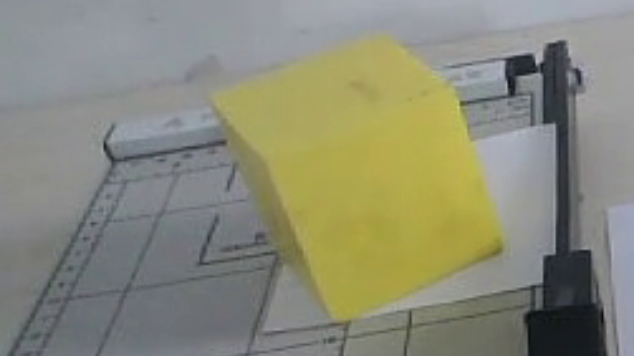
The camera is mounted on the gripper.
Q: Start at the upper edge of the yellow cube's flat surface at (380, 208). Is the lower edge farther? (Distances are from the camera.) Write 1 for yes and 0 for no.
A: 1
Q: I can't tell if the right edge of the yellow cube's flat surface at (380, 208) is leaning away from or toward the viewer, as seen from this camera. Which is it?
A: Away.
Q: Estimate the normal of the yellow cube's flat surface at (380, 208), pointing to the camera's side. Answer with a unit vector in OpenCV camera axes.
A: [0.30, 0.36, -0.88]
